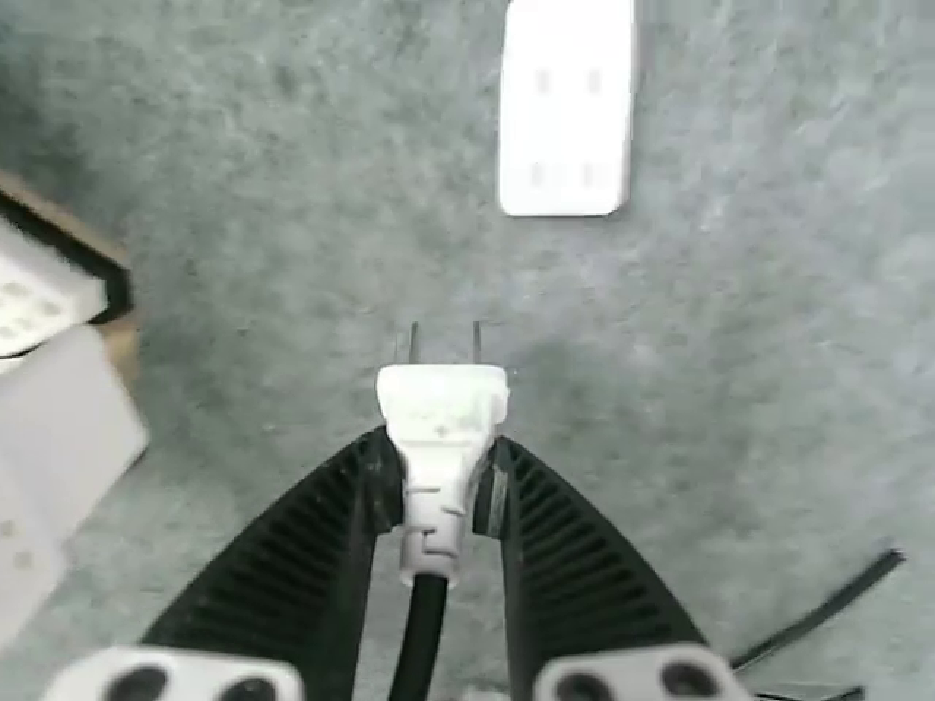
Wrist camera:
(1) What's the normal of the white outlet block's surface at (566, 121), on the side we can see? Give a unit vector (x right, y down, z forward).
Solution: (-0.01, 0.41, -0.91)
